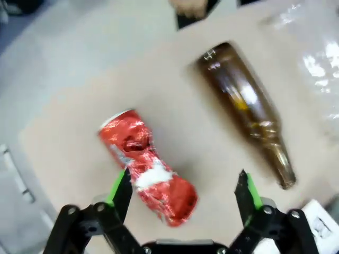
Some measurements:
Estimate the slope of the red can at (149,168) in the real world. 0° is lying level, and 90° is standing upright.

1 degree

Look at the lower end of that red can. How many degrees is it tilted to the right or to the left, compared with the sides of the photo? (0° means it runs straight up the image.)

35 degrees right

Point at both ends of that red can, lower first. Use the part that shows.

(187,220) and (113,116)

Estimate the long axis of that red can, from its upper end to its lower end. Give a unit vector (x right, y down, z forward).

x=0.56, y=0.83, z=0.00

